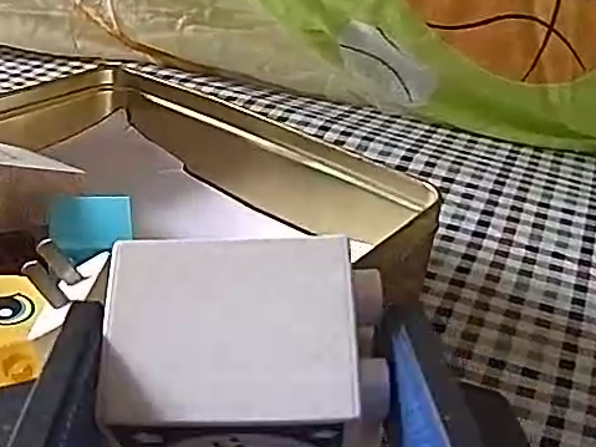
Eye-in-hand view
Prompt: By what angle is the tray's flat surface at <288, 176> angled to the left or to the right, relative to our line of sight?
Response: 40 degrees to the left

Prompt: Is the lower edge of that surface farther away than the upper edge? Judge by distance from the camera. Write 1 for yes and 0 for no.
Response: 1

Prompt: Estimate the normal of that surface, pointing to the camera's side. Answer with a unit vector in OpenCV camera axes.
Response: (-0.61, 0.32, -0.73)

